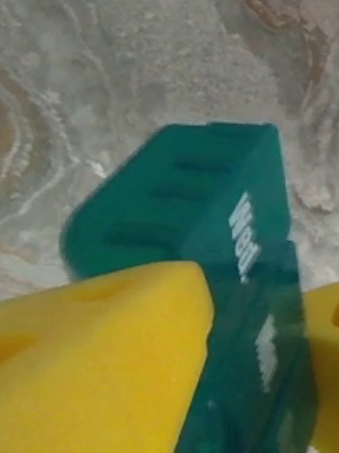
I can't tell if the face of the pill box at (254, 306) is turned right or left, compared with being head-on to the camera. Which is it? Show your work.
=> Normal (right, down, forward): x=0.86, y=0.14, z=-0.49
Result: Right.
